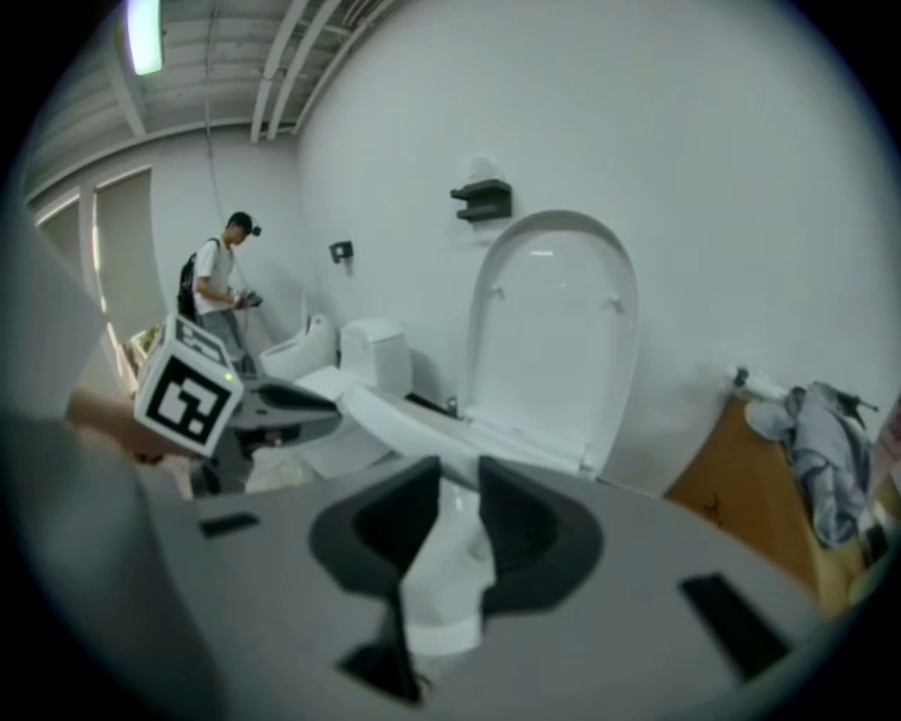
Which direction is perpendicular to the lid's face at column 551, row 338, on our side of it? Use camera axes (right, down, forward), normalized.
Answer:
[-0.64, 0.22, -0.74]
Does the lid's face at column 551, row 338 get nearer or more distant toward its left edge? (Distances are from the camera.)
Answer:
More distant.
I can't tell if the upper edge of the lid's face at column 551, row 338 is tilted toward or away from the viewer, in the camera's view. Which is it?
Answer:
Toward the viewer.
